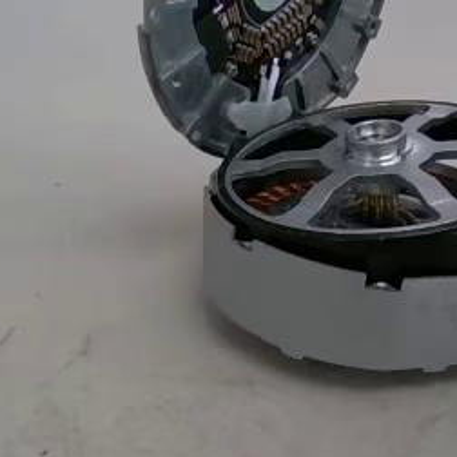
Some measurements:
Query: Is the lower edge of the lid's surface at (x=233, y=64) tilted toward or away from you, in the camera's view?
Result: away from me
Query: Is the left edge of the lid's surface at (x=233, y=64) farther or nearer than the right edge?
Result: nearer
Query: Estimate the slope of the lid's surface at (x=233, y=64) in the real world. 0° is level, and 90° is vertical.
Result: 90°
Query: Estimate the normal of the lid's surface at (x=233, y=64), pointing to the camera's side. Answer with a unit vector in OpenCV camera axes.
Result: x=0.52, y=0.35, z=-0.78
